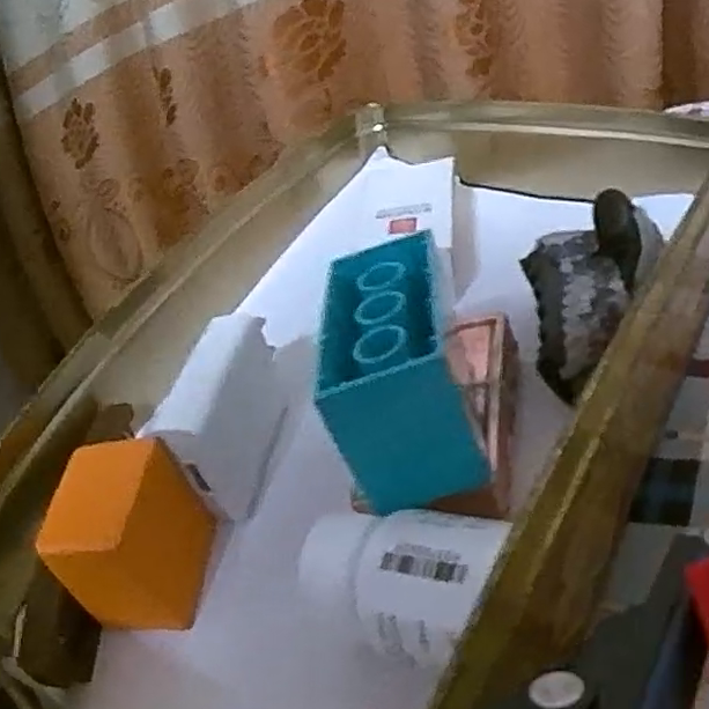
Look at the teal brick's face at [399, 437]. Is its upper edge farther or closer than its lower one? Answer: closer
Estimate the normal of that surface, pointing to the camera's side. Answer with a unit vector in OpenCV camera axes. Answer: (-0.01, 0.53, -0.84)
